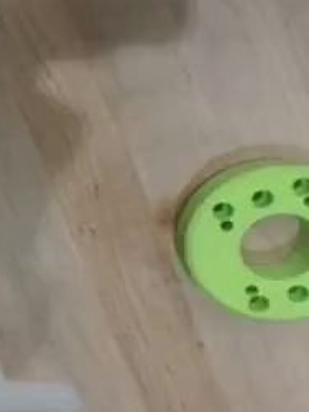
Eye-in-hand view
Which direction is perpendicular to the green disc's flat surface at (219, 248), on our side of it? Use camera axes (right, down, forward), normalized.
[0.26, 0.29, -0.92]
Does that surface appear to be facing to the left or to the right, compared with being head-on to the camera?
right
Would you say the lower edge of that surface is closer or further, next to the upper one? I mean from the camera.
further
